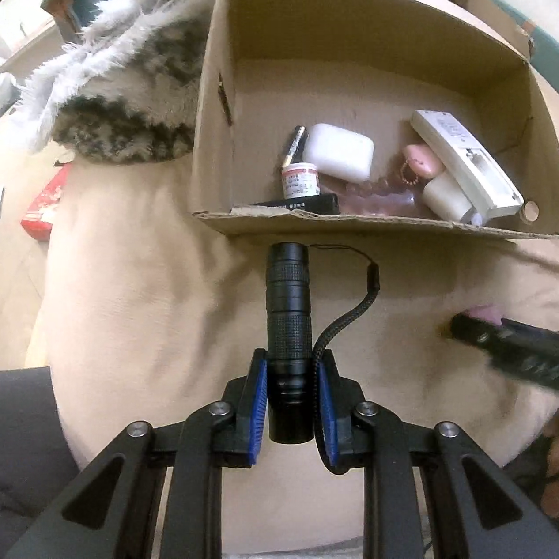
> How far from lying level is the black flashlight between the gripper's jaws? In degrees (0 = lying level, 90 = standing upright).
0°
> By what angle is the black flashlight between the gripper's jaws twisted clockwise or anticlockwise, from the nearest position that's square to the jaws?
Anticlockwise by 1°
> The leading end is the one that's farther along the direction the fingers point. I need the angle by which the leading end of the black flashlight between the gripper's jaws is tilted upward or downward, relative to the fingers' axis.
Upward by 60°
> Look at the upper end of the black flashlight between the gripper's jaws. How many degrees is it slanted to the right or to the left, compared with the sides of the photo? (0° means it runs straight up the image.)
To the left by 1°
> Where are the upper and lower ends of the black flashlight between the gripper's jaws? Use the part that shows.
[289, 241] and [292, 444]
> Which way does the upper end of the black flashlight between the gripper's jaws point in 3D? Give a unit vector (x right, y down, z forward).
[0.00, -0.96, 0.27]
